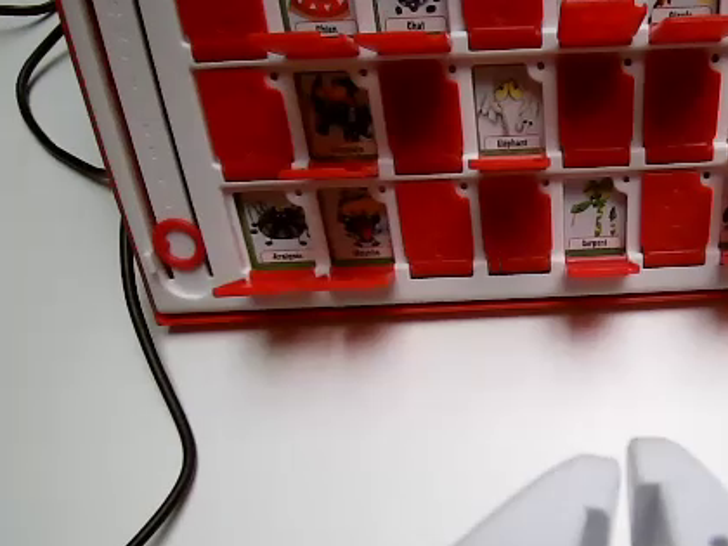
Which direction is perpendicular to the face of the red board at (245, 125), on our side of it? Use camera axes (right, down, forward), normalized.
(-0.23, 0.25, -0.94)

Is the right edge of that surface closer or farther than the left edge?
Closer

